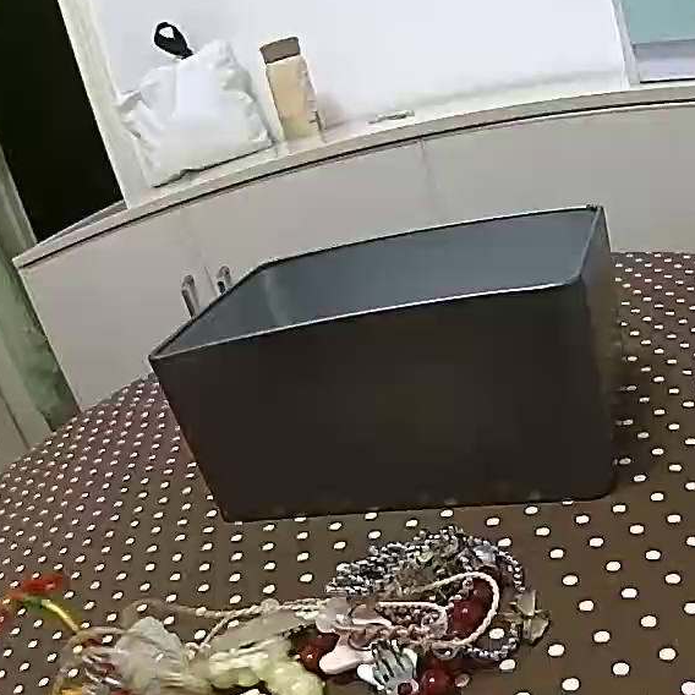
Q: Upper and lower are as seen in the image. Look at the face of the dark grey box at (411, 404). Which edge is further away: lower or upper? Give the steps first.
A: Normal (right, down, forward): (-0.33, 0.42, -0.84)
Result: the lower edge
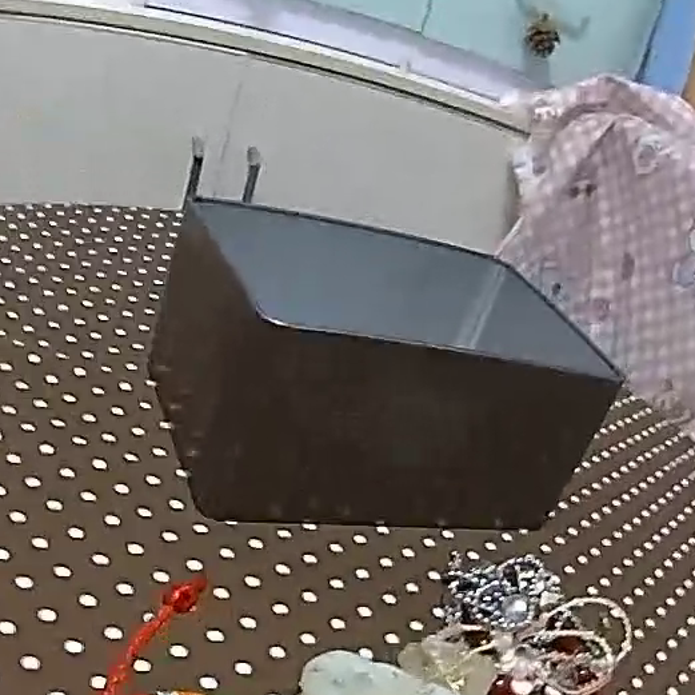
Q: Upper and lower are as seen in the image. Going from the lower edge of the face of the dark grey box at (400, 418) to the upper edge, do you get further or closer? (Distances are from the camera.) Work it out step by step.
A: Normal (right, down, forward): (0.37, 0.53, -0.77)
Result: closer
